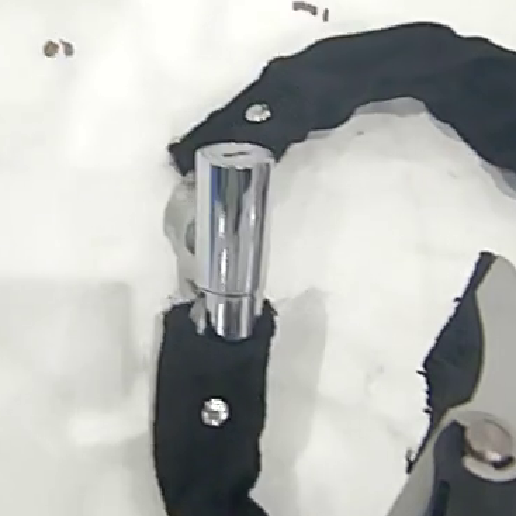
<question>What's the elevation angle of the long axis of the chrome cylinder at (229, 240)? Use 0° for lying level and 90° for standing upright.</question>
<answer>23°</answer>
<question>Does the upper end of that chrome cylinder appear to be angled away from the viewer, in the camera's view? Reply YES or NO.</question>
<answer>NO</answer>
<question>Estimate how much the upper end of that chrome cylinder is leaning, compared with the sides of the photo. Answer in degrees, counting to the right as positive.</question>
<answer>0</answer>
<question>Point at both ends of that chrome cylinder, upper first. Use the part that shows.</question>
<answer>(228, 142) and (229, 339)</answer>
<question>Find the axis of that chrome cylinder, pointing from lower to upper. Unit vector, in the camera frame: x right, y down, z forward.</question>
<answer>[0.01, -0.96, -0.28]</answer>
